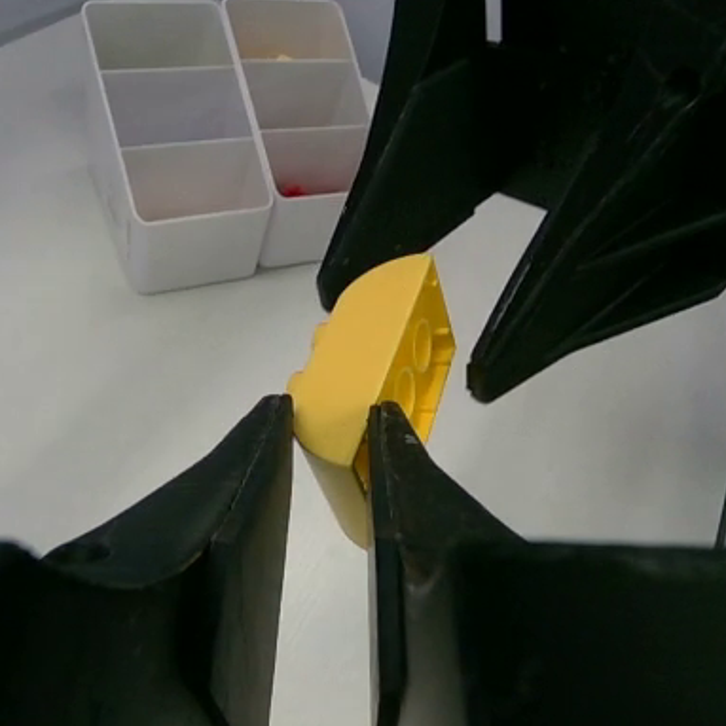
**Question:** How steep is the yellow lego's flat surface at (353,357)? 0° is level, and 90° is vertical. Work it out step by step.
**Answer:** Normal (right, down, forward): x=-0.30, y=-0.65, z=-0.70
Up: x=0.26, y=-0.58, z=-0.77
Result: 33°

